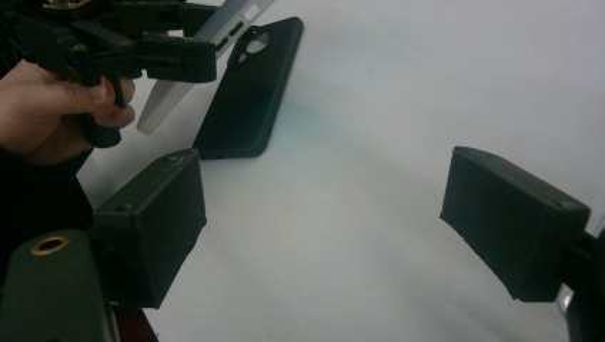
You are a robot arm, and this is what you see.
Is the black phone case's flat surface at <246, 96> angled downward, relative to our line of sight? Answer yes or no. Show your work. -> Normal (right, down, forward): (-0.43, -0.49, -0.76)
Result: no
